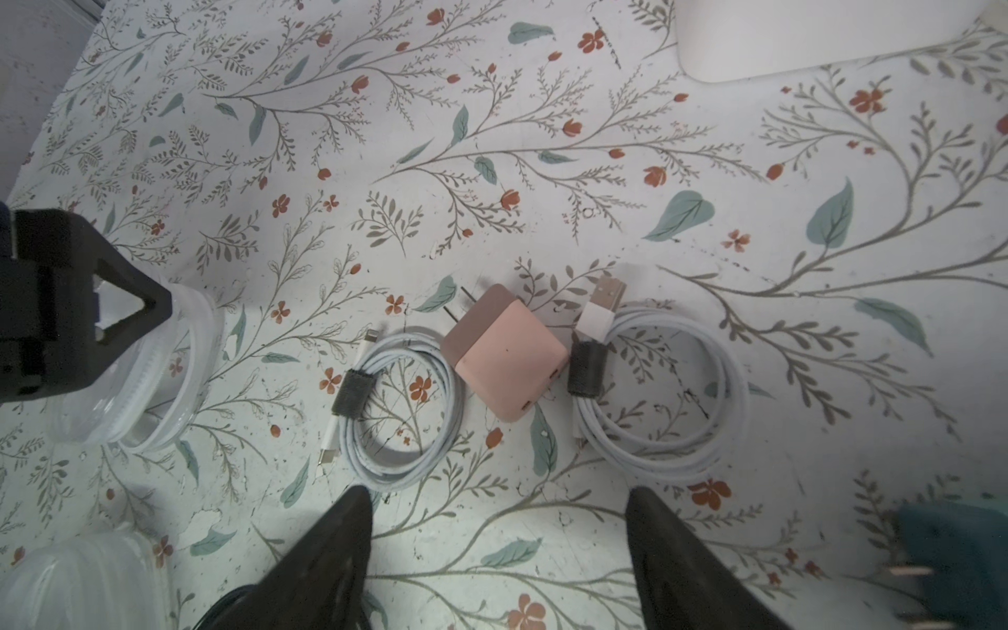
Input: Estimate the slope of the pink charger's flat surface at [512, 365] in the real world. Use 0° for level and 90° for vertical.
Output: 13°
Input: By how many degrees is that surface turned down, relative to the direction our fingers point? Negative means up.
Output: -38
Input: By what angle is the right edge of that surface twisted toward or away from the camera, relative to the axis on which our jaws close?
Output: toward the camera by 4°
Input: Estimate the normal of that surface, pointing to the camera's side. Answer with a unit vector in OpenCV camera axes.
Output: (-0.06, -0.18, -0.98)
